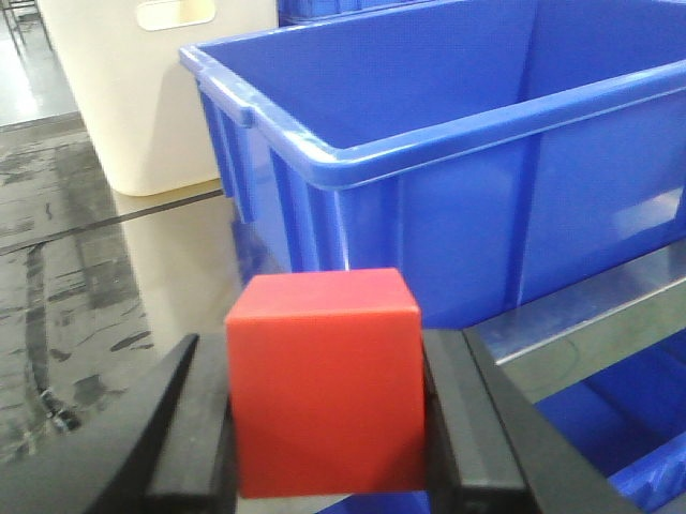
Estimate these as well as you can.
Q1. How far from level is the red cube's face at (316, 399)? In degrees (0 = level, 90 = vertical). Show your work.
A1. Normal (right, down, forward): [0.08, 0.37, -0.93]
Up: [-0.11, -0.81, -0.58]
Result: 77°

